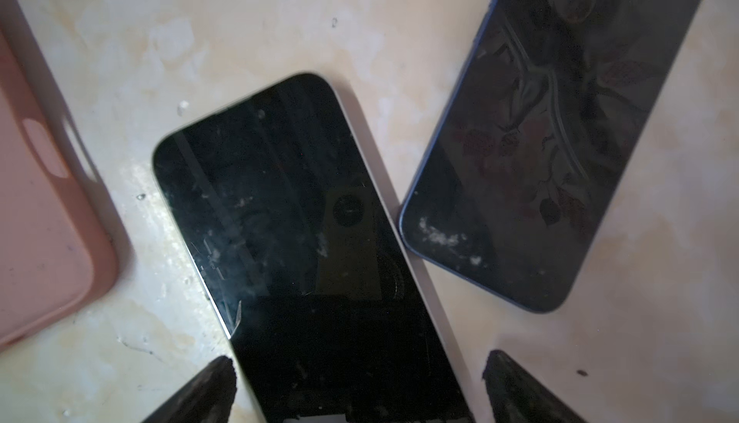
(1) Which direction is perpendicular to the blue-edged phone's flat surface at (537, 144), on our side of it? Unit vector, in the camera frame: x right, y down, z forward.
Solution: [0.06, -0.02, -1.00]
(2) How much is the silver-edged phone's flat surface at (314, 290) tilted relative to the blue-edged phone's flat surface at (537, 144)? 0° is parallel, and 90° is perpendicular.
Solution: 2°
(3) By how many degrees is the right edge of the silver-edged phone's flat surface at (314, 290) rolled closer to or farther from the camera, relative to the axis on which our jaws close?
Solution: Farther by 2°
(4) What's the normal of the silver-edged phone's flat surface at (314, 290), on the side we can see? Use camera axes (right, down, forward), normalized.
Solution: [0.09, -0.03, -1.00]
